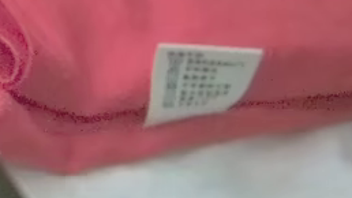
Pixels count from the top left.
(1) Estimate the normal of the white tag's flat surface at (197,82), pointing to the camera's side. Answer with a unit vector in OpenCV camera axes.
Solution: x=0.50, y=0.44, z=-0.74
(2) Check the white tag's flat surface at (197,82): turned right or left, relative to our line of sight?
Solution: Right.
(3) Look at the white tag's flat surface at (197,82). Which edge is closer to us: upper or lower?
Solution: Upper.
